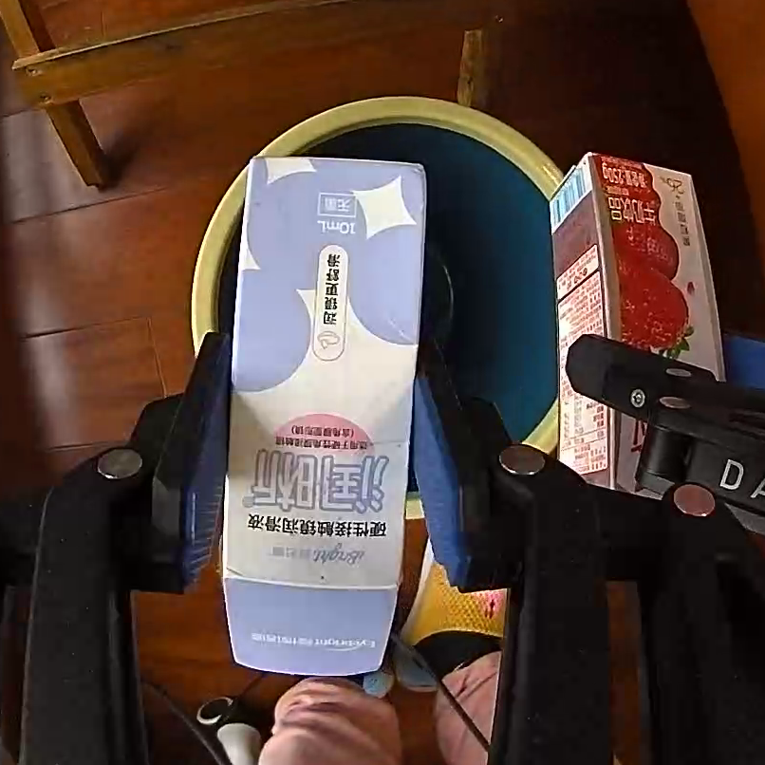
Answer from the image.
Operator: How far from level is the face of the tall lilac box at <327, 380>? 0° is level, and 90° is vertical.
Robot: 8°
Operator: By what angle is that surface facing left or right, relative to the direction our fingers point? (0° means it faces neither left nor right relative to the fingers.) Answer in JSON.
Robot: {"direction": "none", "degrees": 0}
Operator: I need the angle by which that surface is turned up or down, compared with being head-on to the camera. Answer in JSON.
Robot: {"direction": "down", "degrees": 1}
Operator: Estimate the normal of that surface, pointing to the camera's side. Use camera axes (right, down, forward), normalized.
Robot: (0.13, 0.02, -0.99)
